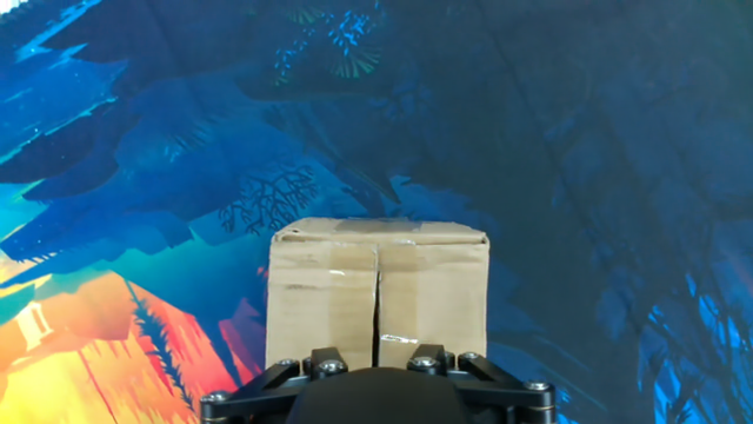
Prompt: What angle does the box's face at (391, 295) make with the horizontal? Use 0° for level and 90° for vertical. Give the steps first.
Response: Normal (right, down, forward): x=-0.02, y=0.04, z=-1.00
Up: x=-0.02, y=0.02, z=-1.00
Result: 1 deg

